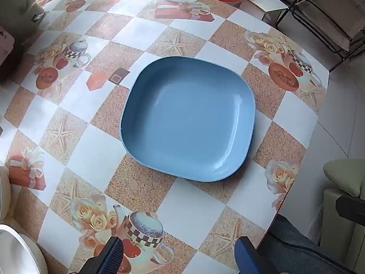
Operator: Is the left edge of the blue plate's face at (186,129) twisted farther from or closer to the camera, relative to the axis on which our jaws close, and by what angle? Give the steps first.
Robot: Normal (right, down, forward): [0.04, -0.24, -0.97]
Line between the fingertips: [1.00, 0.01, 0.03]
Result: 0°
